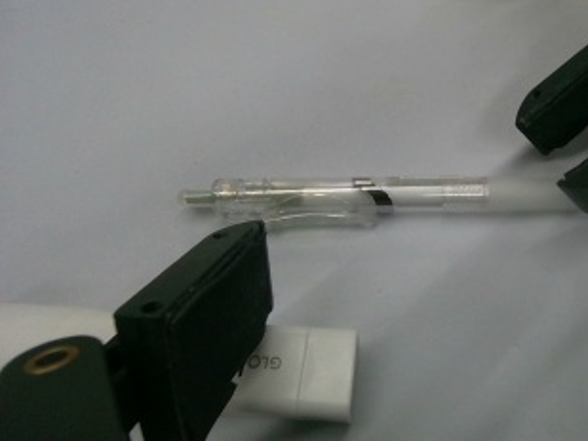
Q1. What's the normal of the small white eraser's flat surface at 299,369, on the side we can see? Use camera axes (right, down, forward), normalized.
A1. (-0.17, -0.48, -0.86)

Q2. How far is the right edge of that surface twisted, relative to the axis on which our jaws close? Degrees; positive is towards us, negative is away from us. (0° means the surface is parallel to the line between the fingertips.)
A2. -3

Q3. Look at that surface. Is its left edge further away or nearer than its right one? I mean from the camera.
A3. further away

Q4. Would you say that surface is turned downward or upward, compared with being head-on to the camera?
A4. up

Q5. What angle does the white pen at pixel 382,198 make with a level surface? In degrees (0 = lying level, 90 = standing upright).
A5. 0°

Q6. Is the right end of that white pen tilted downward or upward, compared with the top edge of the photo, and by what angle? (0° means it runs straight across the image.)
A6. up by 2°

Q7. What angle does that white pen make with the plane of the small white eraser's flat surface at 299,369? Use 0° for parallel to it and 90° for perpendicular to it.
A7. 0°

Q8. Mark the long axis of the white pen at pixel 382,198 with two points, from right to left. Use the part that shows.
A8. 575,192 and 180,205

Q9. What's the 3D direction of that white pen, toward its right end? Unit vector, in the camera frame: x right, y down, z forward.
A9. (0.98, -0.04, -0.18)

